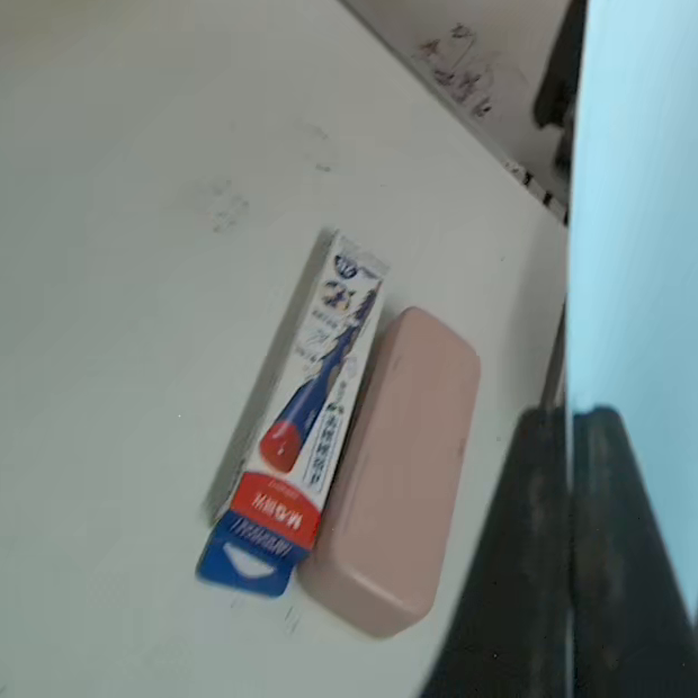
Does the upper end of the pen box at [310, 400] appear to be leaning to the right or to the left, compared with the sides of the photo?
right
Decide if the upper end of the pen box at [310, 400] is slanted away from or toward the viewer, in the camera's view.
away
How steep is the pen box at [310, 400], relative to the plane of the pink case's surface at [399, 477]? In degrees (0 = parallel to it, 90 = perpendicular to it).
0 deg
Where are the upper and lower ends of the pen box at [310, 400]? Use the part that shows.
[364, 242] and [246, 590]
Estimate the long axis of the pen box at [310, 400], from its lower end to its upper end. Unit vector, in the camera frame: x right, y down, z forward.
[0.22, -0.76, 0.61]
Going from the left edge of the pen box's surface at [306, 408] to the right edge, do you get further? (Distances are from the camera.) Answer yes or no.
yes
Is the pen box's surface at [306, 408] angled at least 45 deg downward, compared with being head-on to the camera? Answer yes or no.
no
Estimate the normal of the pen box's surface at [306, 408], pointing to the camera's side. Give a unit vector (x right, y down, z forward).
[0.52, -0.45, -0.73]
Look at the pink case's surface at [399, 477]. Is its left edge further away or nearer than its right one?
nearer
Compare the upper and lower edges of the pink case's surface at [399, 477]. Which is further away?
upper
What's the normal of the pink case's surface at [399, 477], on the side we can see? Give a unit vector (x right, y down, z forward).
[0.52, -0.44, -0.73]
